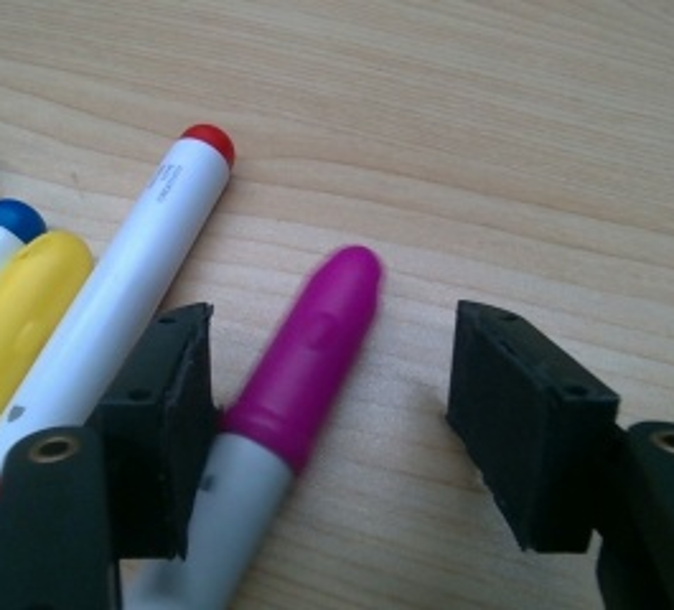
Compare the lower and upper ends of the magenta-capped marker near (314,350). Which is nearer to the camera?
The lower end.
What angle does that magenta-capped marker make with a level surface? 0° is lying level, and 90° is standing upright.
0 deg.
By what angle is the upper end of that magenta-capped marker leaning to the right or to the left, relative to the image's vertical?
To the right by 29 deg.
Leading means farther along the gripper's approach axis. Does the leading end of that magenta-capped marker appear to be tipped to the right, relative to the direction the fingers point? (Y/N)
Y
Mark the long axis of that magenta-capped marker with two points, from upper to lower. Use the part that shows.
(369,249) and (258,453)
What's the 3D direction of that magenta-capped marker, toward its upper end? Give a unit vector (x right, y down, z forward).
(0.41, -0.76, 0.50)
